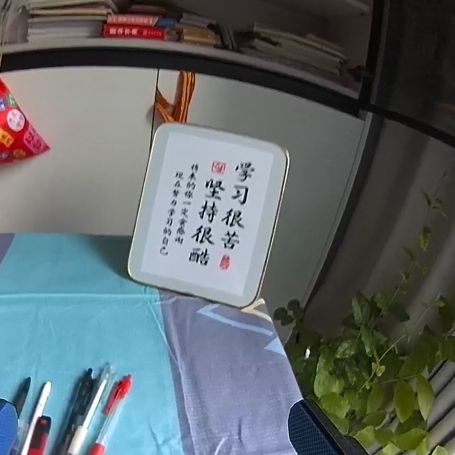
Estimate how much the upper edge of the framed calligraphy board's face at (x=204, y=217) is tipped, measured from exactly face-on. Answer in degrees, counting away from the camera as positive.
3

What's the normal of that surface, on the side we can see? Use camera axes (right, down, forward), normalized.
[0.02, -0.02, -1.00]

